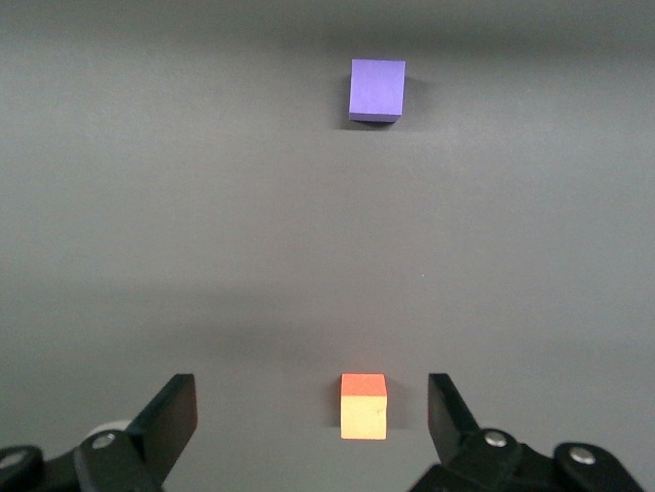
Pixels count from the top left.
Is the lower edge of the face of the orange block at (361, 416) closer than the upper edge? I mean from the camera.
No.
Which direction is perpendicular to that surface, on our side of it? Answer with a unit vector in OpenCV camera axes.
x=-0.02, y=0.11, z=-0.99
